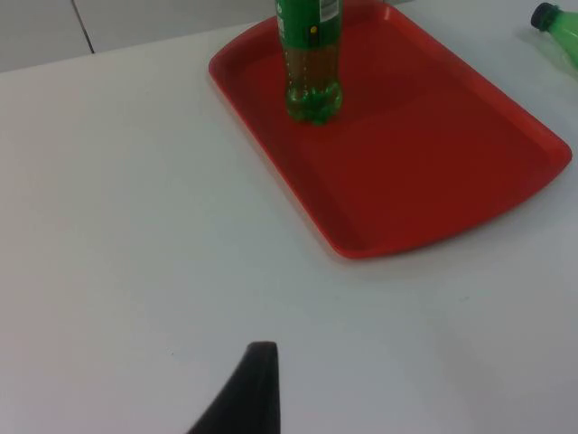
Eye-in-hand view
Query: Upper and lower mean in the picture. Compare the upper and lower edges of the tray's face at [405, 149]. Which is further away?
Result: The upper edge.
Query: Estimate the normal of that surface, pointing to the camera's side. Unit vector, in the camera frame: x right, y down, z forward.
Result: (-0.06, -0.65, -0.76)
